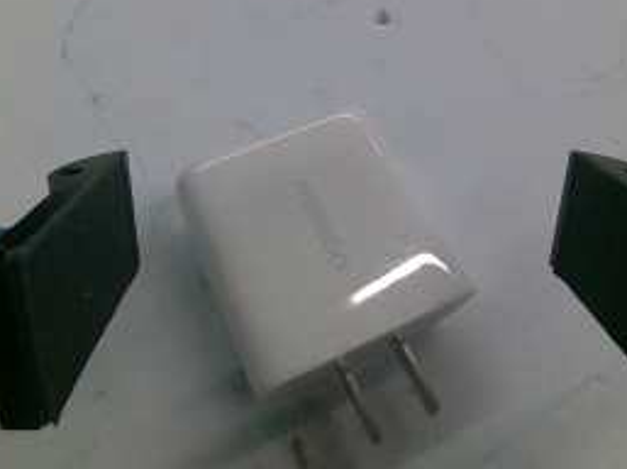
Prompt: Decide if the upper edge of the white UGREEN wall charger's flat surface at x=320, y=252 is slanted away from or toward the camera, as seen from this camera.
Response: Away.

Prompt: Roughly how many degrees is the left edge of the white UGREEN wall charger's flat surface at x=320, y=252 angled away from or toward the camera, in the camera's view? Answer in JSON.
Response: {"direction": "toward", "degrees": 5}

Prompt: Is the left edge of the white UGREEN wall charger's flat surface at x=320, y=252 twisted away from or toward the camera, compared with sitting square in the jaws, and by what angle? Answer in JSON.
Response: {"direction": "toward", "degrees": 3}

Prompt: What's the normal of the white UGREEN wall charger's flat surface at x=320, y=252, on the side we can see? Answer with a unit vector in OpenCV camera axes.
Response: [0.07, -0.38, -0.92]

